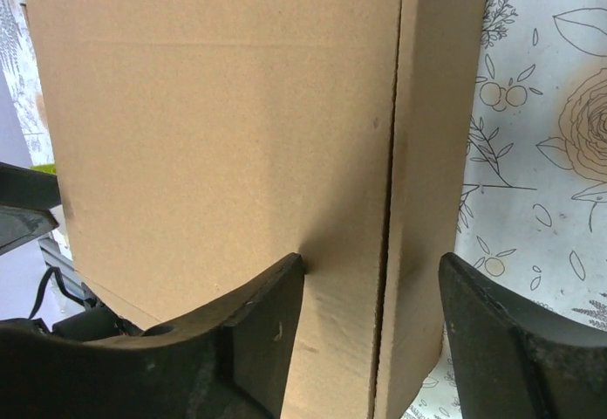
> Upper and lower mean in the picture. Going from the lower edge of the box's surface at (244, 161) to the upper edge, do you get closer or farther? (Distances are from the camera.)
Closer.
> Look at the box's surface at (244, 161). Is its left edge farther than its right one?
Yes.
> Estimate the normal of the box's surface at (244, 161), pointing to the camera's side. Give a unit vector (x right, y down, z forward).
(-0.66, 0.26, -0.71)
